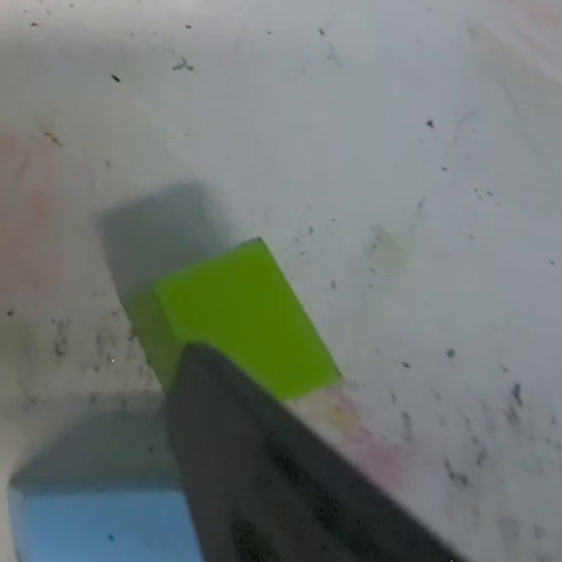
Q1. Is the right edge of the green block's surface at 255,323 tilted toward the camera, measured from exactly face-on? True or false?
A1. false

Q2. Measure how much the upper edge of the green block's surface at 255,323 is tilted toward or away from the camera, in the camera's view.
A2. away by 10 degrees

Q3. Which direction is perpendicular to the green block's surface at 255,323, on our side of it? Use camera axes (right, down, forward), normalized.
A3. [0.38, -0.20, -0.90]

